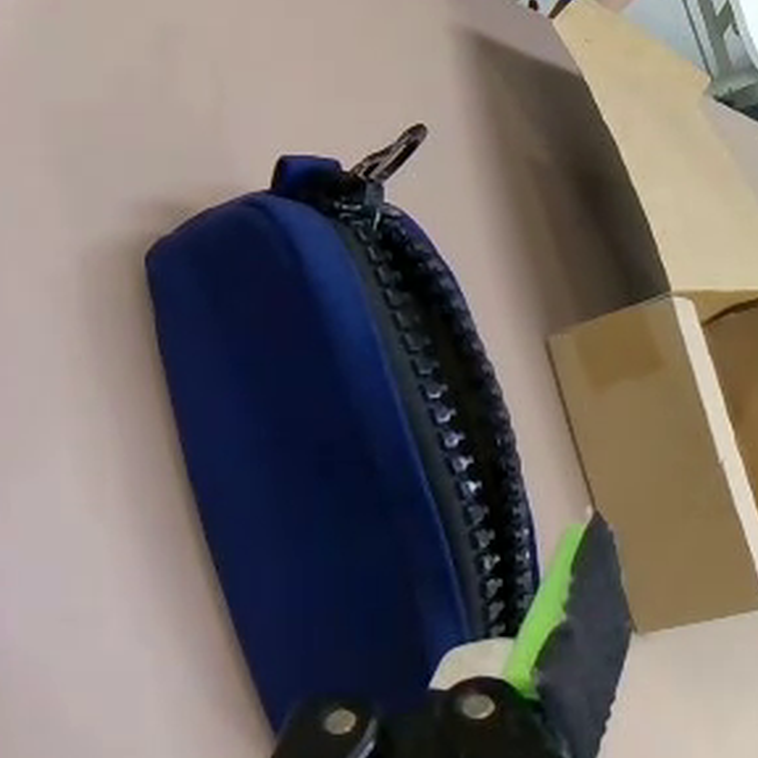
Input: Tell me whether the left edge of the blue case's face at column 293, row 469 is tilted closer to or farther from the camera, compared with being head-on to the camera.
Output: farther
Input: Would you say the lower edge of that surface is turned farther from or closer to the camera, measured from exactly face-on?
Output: farther
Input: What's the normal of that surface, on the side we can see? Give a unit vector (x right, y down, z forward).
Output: (-0.47, 0.08, -0.88)
